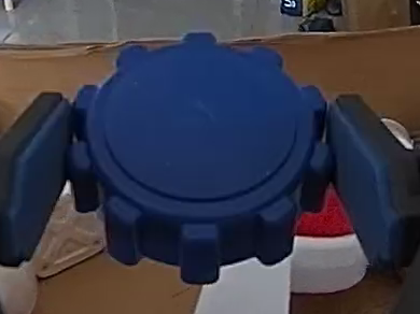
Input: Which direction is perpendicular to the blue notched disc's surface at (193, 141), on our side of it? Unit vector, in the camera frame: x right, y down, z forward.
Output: x=0.03, y=-0.58, z=-0.82
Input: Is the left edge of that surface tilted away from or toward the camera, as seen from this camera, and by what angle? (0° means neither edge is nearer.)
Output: toward by 1 degree
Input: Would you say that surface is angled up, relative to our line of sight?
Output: yep
